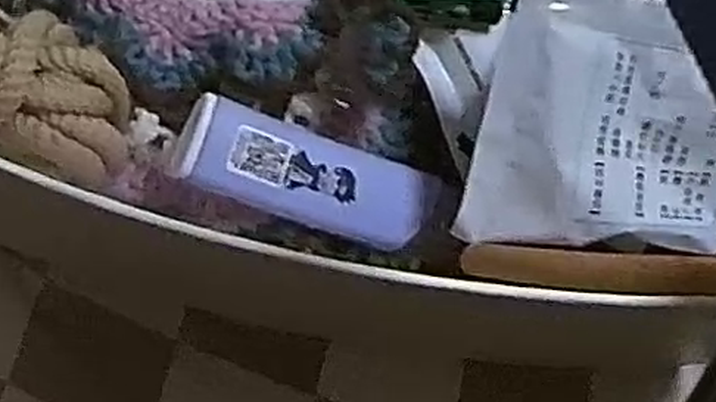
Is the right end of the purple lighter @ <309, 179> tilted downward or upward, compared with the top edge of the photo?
downward

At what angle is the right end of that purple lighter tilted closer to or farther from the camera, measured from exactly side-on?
farther from the camera by 25 deg

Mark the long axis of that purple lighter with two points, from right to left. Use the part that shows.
<438, 220> and <182, 129>

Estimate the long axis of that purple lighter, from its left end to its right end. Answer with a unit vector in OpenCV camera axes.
[0.83, 0.32, 0.46]

